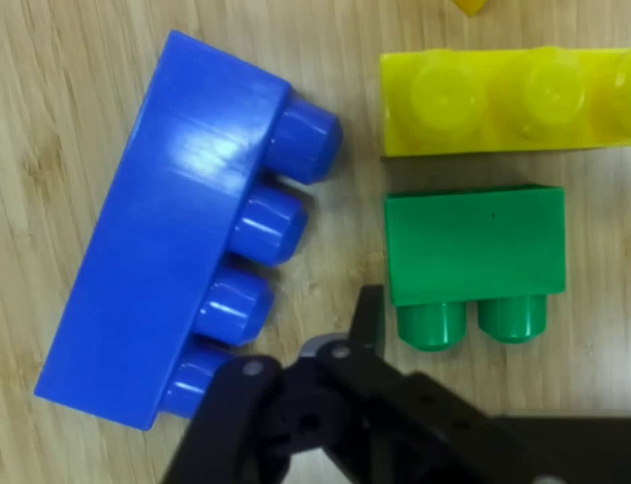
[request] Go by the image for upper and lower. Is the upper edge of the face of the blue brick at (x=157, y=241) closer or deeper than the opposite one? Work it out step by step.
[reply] Normal (right, down, forward): [-0.10, 0.18, -0.98]
Result: closer
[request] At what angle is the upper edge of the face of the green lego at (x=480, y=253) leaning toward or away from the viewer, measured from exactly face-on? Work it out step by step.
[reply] Normal (right, down, forward): [-0.13, 0.17, -0.98]
Result: toward by 11°
